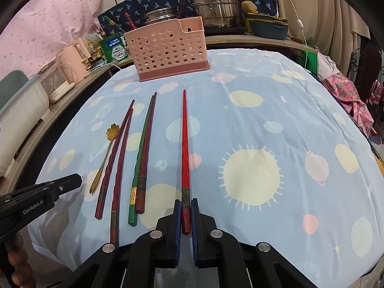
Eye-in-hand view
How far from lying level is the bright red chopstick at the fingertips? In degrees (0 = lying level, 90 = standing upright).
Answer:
3°.
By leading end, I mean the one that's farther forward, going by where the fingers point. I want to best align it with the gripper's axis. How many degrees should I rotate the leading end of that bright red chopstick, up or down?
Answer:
Turn it 37° down.
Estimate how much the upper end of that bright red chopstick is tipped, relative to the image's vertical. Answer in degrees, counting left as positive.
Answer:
1
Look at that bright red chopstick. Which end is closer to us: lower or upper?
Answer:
Lower.
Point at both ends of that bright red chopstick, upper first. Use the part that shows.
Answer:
column 184, row 90 and column 186, row 234
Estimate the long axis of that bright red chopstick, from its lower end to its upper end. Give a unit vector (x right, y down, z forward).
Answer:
(-0.04, -0.69, 0.72)
